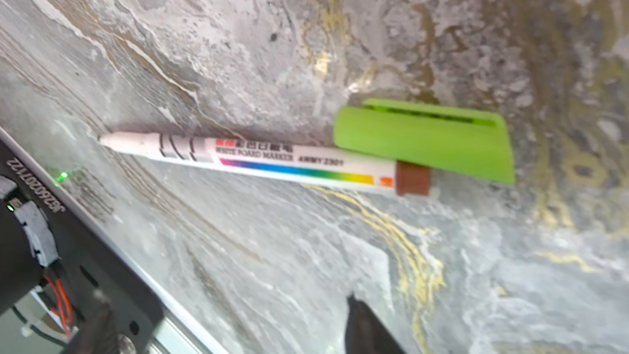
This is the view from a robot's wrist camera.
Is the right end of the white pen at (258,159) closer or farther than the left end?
closer
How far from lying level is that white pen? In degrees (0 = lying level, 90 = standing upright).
1°
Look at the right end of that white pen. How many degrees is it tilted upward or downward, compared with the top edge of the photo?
downward by 8°
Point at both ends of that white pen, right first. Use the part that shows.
(430,182) and (99,138)
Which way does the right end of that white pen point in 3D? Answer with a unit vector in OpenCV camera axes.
[0.92, 0.11, -0.37]
